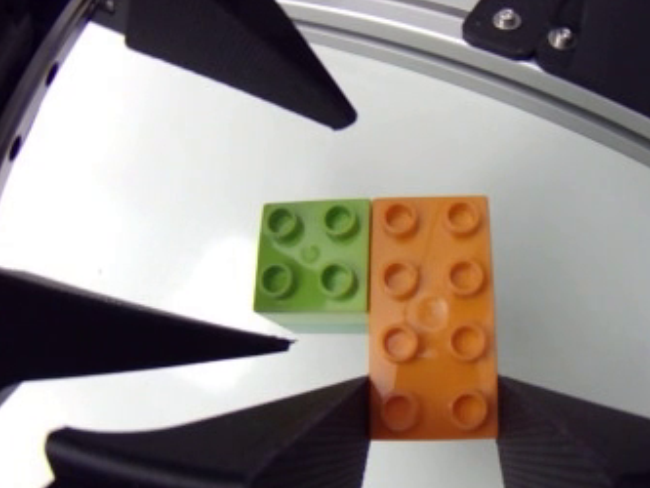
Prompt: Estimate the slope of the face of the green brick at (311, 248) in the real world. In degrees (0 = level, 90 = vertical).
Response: 4°

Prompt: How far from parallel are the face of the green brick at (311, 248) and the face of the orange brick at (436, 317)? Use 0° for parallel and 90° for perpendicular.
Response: 1°

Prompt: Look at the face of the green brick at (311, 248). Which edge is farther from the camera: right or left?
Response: Left

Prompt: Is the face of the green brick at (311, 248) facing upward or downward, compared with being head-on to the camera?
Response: Up

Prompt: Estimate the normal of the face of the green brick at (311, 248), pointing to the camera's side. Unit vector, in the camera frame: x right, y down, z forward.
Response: [-0.26, -0.34, -0.90]

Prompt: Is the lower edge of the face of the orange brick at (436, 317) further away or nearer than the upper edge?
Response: Nearer

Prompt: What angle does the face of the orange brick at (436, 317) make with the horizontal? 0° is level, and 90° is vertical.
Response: 4°

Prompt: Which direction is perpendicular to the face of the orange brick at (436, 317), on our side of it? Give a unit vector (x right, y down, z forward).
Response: [-0.27, -0.33, -0.90]

